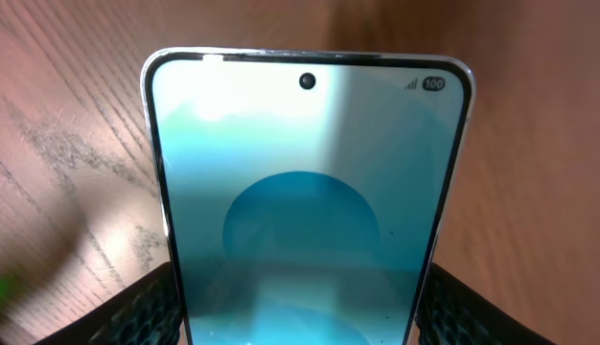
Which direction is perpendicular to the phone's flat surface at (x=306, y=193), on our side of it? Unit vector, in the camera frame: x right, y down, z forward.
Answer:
[-0.02, 0.38, -0.92]
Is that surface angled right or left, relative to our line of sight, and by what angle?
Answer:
0 deg
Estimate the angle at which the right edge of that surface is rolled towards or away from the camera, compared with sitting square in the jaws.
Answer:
towards by 2 deg
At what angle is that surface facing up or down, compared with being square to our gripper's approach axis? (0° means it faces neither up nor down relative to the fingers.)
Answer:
up by 3 deg
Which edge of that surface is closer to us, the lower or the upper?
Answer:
upper
